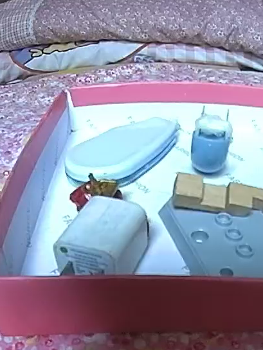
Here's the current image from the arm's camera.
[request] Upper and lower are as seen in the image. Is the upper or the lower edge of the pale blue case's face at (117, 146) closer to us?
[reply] The lower edge.
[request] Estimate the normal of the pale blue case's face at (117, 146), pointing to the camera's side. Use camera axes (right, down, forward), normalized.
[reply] x=-0.05, y=-0.85, z=-0.52
